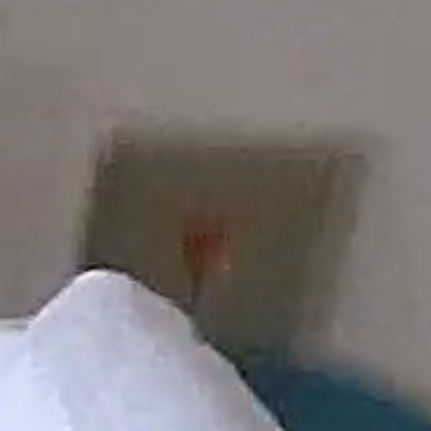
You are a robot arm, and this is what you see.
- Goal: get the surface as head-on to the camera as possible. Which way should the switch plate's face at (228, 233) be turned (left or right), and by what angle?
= Turn it 18 deg left.
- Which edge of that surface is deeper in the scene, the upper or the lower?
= The lower edge.
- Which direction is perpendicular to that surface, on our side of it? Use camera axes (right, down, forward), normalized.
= [0.25, 0.56, -0.79]
